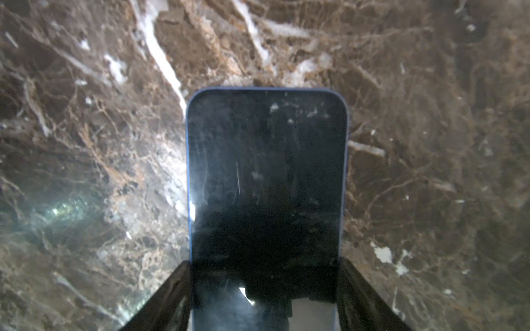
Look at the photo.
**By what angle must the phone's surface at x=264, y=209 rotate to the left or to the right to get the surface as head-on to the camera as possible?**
Turn it to the left by 1°.

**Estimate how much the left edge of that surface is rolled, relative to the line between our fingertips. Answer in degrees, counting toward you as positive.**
0

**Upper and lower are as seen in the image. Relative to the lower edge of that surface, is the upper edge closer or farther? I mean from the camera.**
Closer.

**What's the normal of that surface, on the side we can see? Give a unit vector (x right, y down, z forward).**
x=0.02, y=0.15, z=-0.99

